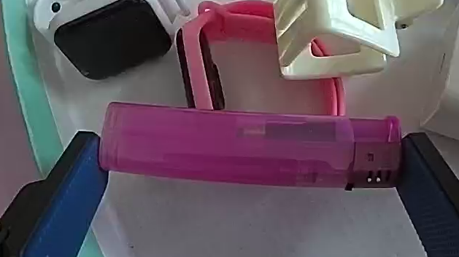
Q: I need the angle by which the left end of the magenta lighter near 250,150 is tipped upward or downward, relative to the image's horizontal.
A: upward by 5°
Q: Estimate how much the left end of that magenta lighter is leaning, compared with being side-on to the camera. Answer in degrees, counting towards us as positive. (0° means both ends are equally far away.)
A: -1
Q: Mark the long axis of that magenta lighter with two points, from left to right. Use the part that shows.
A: 101,131 and 401,158
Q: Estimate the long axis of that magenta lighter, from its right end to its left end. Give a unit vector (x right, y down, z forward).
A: [-0.99, -0.10, 0.06]
